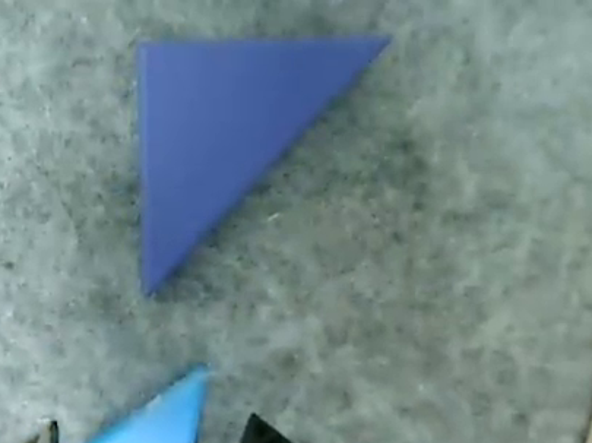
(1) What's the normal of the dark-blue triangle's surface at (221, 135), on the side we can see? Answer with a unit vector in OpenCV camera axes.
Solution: (0.19, 0.03, -0.98)
